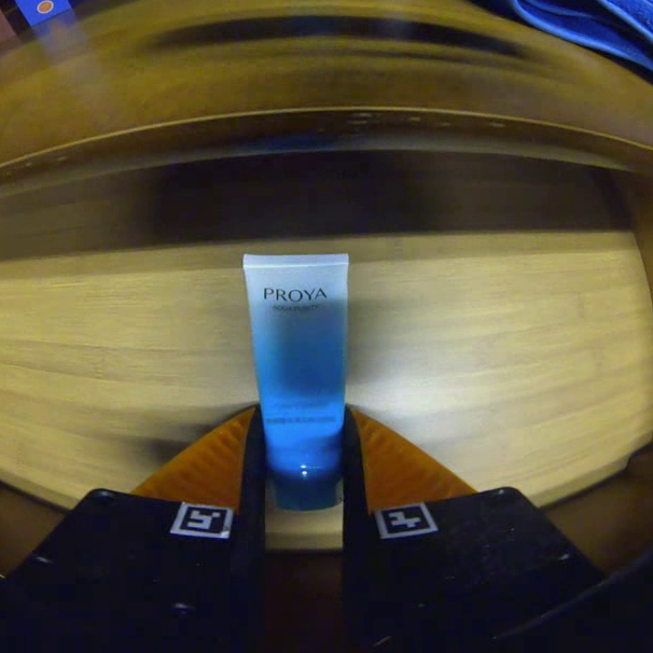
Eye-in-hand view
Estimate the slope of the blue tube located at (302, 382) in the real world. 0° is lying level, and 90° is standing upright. 20 degrees
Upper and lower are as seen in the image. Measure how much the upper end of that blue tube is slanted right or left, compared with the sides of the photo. 2 degrees left
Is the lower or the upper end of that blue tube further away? lower
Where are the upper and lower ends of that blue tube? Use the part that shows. (298, 253) and (307, 509)
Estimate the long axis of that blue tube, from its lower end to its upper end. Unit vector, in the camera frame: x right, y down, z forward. [-0.01, -0.96, -0.27]
